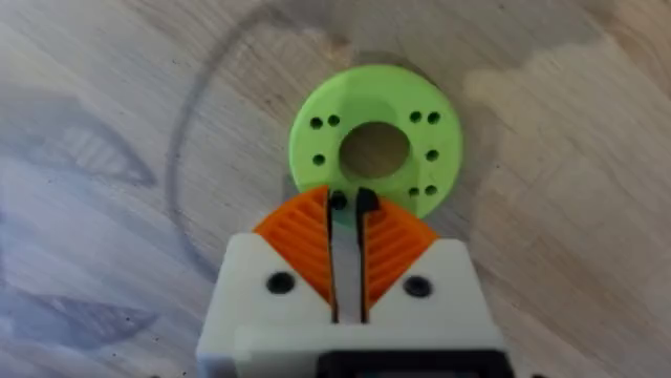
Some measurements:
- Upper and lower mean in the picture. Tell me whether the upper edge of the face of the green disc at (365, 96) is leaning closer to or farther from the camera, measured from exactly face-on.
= Closer.
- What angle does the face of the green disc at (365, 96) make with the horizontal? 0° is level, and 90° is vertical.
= 1°.
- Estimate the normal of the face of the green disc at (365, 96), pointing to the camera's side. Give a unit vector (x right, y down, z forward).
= (-0.04, 0.37, -0.93)
